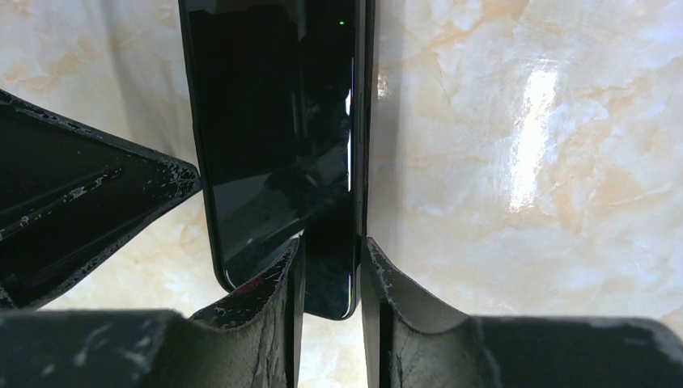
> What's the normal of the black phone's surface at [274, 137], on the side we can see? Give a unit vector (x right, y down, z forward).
(-0.23, 0.34, -0.91)
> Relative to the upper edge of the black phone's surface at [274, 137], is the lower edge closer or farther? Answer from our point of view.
Farther
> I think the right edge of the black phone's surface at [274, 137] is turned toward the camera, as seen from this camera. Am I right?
Yes
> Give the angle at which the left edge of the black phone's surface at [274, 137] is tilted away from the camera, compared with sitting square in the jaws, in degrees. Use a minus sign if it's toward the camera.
13
